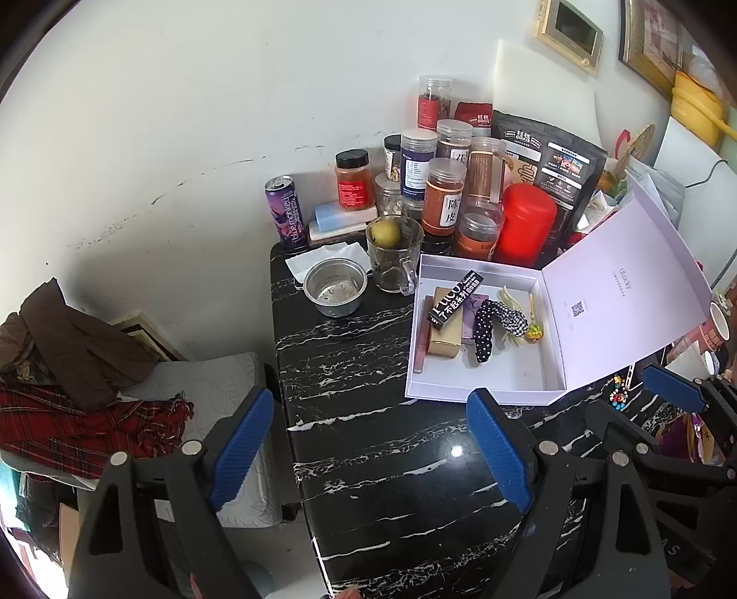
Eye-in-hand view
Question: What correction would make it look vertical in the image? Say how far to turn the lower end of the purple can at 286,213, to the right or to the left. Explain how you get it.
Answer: Ends: lower 295,250; upper 277,176
Result: Turn it left by 14°

